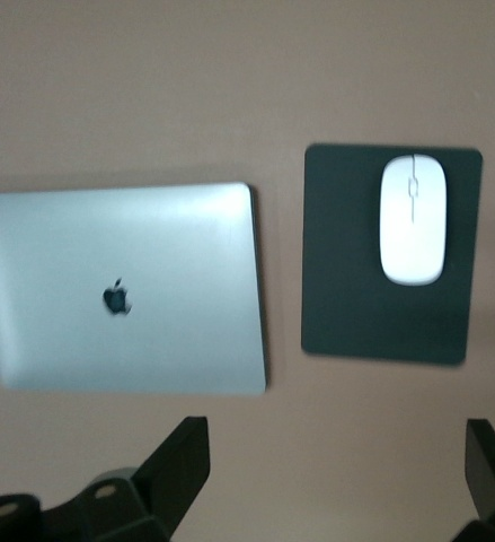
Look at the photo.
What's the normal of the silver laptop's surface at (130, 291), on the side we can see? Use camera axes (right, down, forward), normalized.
(-0.36, 0.16, -0.92)
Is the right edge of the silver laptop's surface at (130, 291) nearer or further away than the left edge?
nearer
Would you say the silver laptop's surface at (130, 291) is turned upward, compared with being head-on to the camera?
no
